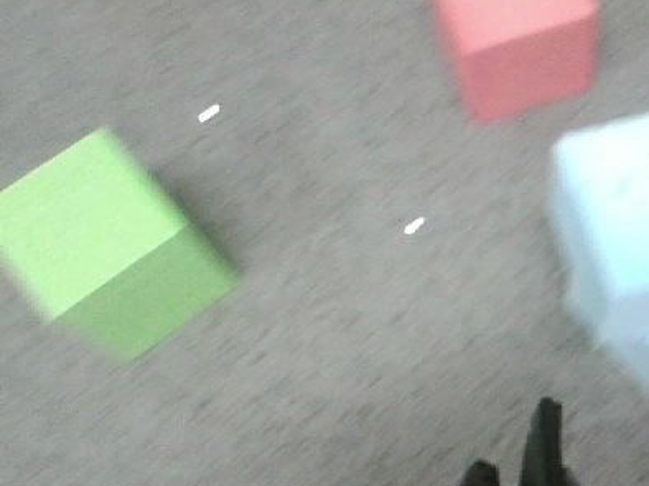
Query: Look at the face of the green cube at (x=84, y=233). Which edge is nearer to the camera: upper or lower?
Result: lower
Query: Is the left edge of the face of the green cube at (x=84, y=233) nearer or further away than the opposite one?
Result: further away
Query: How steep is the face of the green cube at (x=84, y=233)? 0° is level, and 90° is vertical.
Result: 1 deg
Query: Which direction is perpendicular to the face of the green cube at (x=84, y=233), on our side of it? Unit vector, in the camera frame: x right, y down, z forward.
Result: x=-0.23, y=-0.39, z=-0.89
